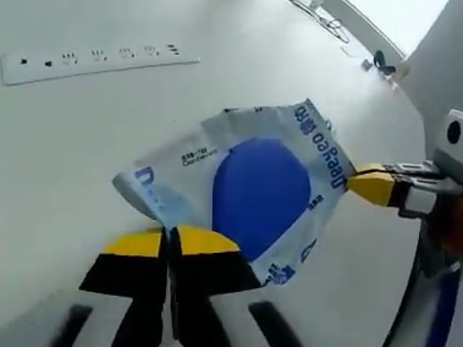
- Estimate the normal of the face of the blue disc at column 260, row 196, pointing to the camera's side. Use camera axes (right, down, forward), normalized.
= [0.64, -0.17, -0.75]
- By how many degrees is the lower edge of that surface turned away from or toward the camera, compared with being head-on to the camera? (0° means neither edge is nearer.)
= Toward the camera by 9 deg
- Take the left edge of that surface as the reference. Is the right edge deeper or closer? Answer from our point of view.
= Deeper
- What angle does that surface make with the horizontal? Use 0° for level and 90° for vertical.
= 19 deg
